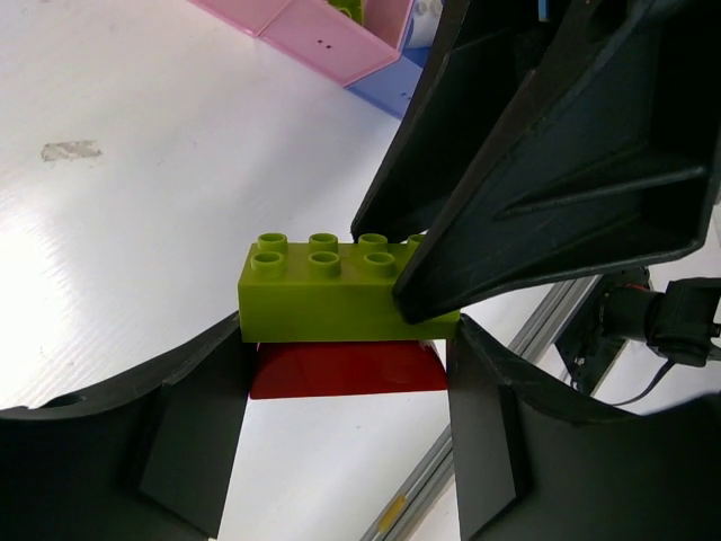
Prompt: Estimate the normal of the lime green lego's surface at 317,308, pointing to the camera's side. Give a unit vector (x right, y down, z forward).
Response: x=0.07, y=0.45, z=-0.89

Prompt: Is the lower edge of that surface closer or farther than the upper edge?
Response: farther

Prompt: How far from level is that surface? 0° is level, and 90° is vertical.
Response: 33°

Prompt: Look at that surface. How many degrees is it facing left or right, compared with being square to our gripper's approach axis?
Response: right by 5°

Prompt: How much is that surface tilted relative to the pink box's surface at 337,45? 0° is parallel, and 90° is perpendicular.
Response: 64°

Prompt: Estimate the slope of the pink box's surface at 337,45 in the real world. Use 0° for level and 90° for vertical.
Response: 89°

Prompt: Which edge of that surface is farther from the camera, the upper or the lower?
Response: lower

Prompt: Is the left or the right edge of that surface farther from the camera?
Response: left

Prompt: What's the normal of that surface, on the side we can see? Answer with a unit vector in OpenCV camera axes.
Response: x=-0.29, y=0.96, z=-0.04

